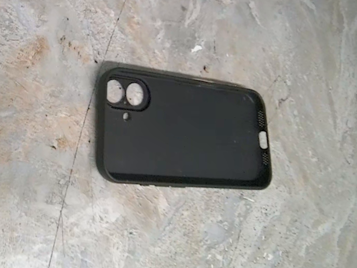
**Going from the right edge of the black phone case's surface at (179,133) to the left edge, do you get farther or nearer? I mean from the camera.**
Nearer.

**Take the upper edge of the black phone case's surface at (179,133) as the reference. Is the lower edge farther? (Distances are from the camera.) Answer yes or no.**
No.

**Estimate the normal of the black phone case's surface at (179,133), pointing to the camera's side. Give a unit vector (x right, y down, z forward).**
x=0.65, y=-0.13, z=-0.75

